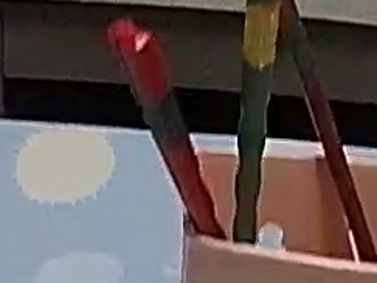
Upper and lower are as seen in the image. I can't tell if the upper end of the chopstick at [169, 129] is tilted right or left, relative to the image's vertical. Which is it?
Left.
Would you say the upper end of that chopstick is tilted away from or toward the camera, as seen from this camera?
Toward.
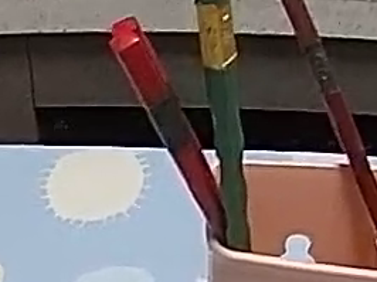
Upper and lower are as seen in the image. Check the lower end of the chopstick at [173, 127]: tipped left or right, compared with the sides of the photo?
Right.
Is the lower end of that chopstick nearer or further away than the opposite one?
Further away.
